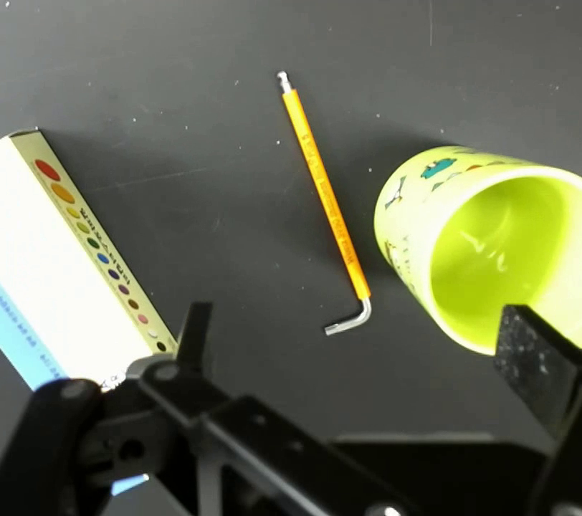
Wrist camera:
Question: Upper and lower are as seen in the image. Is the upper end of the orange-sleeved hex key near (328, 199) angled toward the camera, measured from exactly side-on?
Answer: yes

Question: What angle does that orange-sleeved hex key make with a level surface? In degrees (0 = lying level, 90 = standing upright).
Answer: 0 degrees

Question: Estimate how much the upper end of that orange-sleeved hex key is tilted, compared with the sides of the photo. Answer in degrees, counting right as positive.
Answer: -20

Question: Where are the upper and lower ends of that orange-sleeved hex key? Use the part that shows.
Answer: (281, 72) and (373, 322)

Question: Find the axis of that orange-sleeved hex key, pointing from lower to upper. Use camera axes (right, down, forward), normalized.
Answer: [-0.36, -0.88, -0.32]

